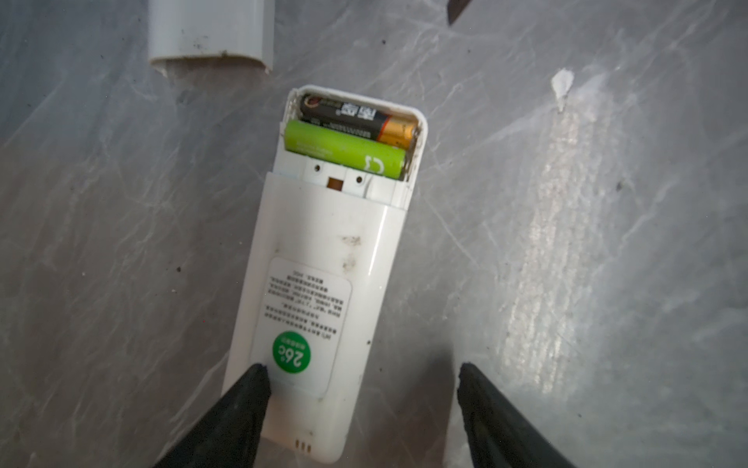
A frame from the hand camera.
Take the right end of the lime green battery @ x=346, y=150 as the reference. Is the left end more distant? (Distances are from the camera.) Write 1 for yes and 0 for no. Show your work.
Ends: left x=284, y=132; right x=403, y=166
Axis, right to left (right, down, forward): (-0.95, -0.29, 0.10)
Result: 1
